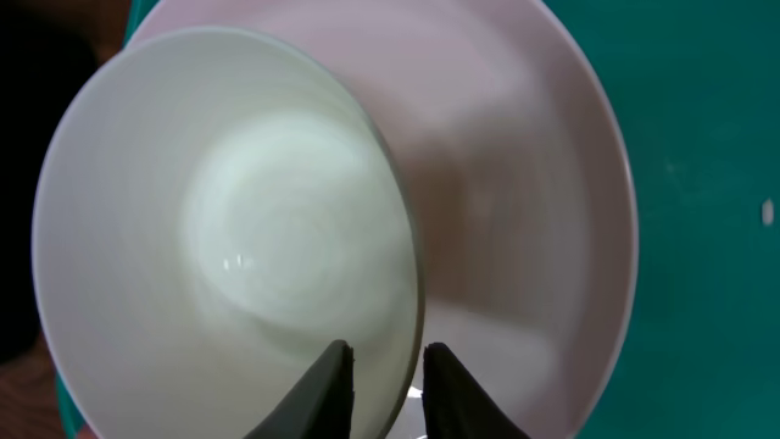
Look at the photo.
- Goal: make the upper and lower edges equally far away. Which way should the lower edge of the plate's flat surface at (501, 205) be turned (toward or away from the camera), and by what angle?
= turn it toward the camera by 1°
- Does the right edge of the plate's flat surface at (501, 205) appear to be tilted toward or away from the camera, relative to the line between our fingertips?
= toward
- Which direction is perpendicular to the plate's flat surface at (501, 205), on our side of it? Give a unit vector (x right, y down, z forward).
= x=-0.38, y=0.06, z=-0.92
